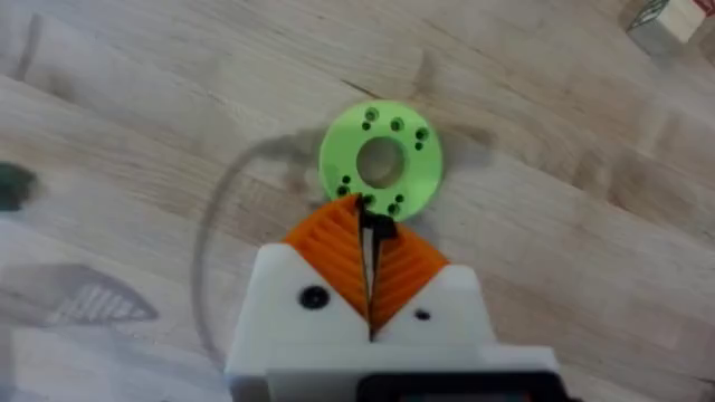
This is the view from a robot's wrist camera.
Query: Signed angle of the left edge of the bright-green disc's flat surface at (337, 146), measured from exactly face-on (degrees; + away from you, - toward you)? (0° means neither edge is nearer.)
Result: -4
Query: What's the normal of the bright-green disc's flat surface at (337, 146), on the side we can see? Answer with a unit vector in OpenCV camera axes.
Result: [0.12, 0.09, -0.99]
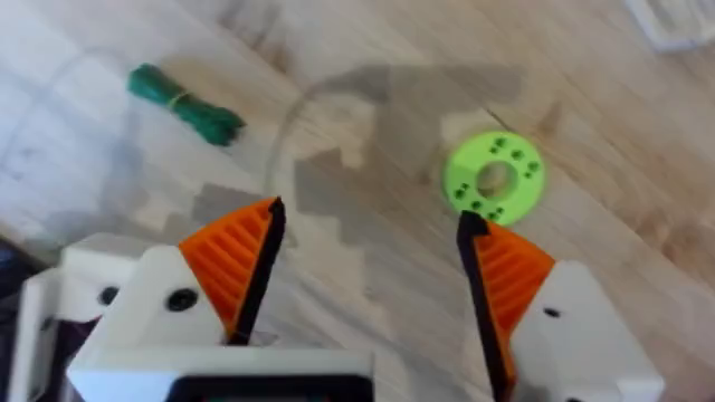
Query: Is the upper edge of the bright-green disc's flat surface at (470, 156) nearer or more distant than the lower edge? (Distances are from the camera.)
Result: Nearer
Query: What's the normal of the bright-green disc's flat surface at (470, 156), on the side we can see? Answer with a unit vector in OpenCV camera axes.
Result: [-0.01, 0.24, -0.97]
